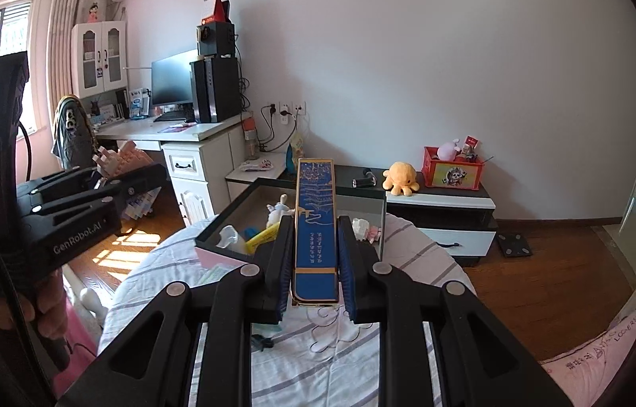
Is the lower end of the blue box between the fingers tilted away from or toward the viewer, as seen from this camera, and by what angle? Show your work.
Ends: lower <314, 304>; upper <316, 158>
Axis, upper to lower (right, down, forward): x=0.00, y=0.79, z=-0.62
Result: toward by 35°
